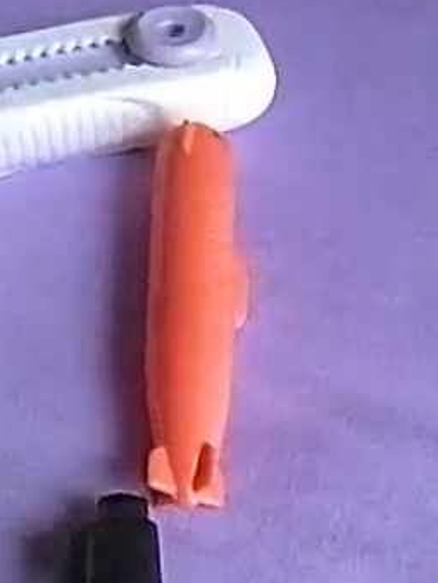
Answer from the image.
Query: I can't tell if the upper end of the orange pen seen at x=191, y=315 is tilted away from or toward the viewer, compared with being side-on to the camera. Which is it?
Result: Away
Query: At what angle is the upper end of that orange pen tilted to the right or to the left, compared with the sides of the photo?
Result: 2 deg right
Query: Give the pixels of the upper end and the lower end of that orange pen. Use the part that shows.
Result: x=198, y=121 and x=184, y=509
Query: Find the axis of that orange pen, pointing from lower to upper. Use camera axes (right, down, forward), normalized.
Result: (0.02, -0.86, 0.51)
